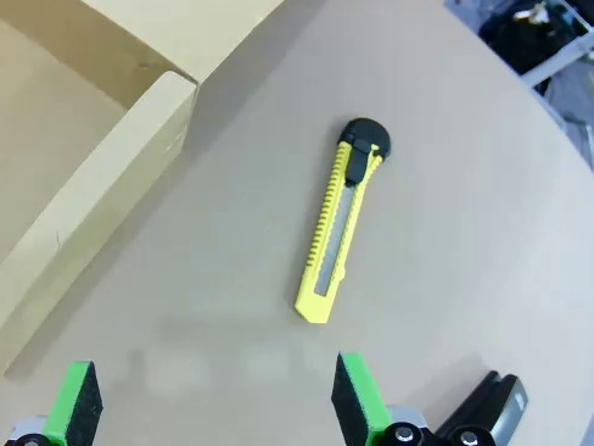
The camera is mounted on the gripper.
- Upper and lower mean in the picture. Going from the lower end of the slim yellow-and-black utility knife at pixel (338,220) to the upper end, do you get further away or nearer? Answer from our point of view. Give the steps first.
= Ends: upper (366,118); lower (306,322)
Axis, lower to upper (right, down, forward): (0.30, -0.92, 0.24)
Result: further away
